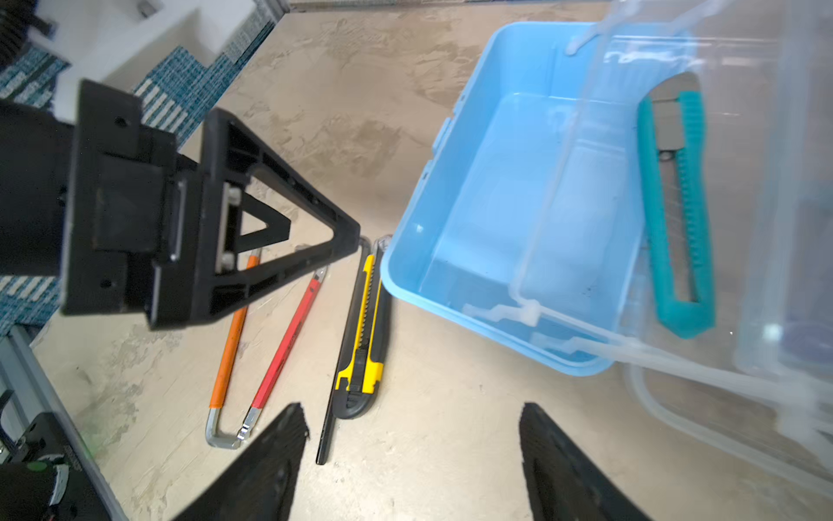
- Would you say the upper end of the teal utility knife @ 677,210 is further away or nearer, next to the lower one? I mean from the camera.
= further away
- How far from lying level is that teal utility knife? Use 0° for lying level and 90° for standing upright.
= 4 degrees
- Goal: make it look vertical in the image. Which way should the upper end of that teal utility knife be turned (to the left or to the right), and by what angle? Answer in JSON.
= {"turn": "right", "degrees": 3}
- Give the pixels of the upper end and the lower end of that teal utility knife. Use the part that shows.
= 670,76 and 683,338
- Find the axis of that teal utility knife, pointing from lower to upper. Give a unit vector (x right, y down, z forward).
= [0.20, -0.94, 0.27]
